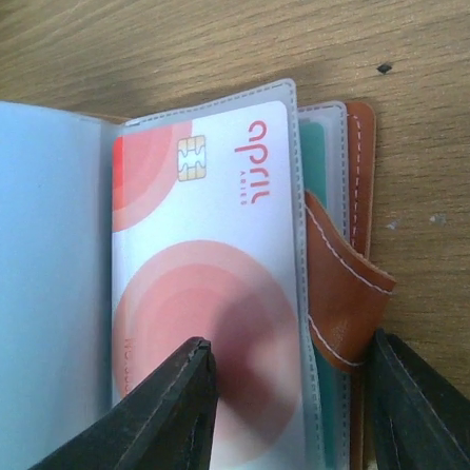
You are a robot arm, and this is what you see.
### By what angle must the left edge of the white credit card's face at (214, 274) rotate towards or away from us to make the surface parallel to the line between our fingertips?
turn it 25 deg towards us

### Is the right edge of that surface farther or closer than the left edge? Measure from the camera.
closer

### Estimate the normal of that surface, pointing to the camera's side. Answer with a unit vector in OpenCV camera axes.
(-0.54, -0.03, -0.84)

